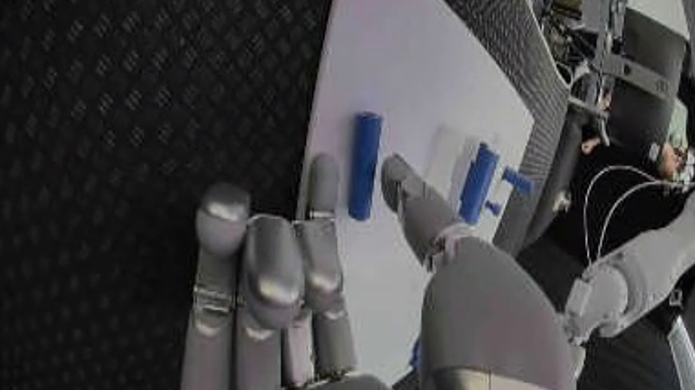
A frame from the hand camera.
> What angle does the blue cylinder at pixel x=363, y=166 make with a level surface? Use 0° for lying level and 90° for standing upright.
1 degree
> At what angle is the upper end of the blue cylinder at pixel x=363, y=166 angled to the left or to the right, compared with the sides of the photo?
right by 6 degrees
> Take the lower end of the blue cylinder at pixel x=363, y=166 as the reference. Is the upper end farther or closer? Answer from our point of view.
closer
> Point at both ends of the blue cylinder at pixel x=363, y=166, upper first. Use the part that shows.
x=368, y=112 and x=358, y=219
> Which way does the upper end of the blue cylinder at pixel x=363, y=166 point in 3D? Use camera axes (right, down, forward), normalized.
(0.09, -0.91, -0.40)
